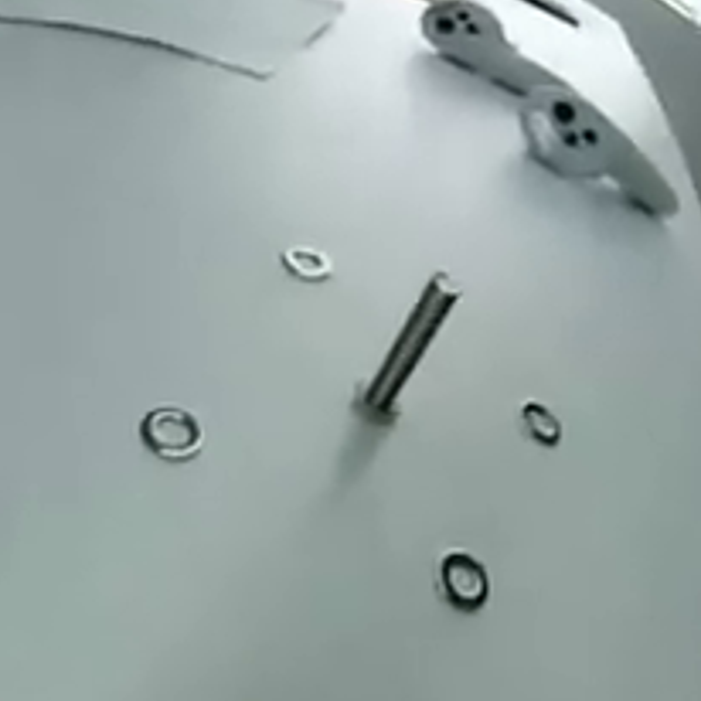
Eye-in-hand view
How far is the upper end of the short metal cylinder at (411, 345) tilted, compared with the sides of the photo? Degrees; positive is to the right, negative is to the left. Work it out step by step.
Ends: upper (449, 279); lower (370, 411)
Result: 31
